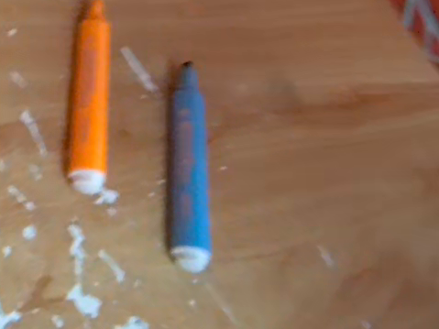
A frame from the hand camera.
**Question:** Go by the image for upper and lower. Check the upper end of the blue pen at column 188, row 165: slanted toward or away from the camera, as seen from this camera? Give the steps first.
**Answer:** Ends: upper column 186, row 63; lower column 190, row 272
Axis, lower to upper (right, down, forward): x=0.01, y=-0.81, z=0.58
Result: away

